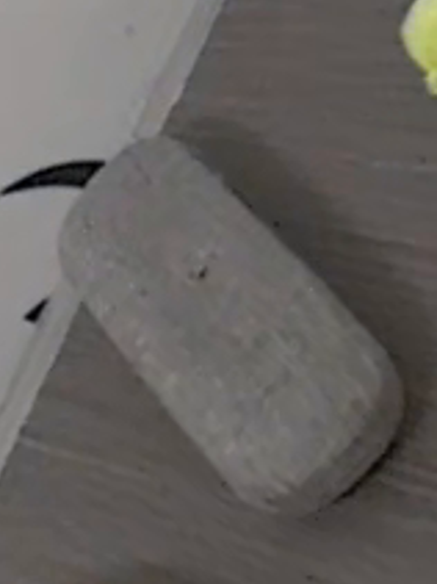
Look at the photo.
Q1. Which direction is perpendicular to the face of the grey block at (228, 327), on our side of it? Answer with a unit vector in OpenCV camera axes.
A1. [-0.46, -0.44, -0.77]

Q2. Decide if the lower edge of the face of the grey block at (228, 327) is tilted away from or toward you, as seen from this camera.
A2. Toward.

